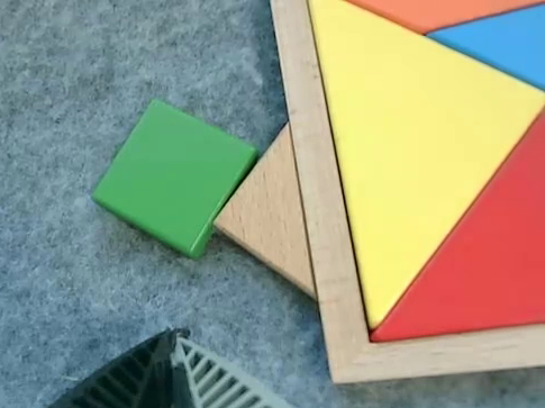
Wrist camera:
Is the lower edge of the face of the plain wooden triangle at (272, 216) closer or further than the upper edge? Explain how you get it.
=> Normal (right, down, forward): x=-0.05, y=-0.29, z=-0.96
Result: closer
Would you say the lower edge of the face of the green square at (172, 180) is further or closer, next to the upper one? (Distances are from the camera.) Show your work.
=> Normal (right, down, forward): x=-0.07, y=-0.28, z=-0.96
Result: closer
